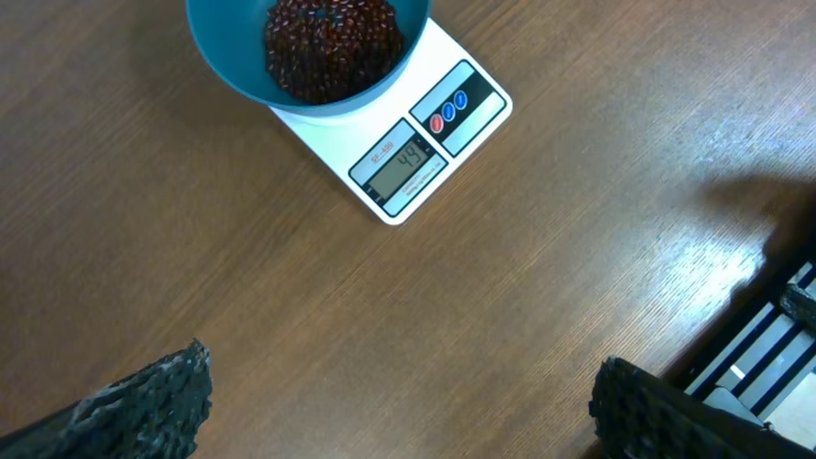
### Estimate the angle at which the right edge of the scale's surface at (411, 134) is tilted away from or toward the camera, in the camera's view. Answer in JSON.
{"direction": "away", "degrees": 3}

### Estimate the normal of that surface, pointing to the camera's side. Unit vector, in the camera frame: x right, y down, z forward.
[0.05, -0.01, -1.00]

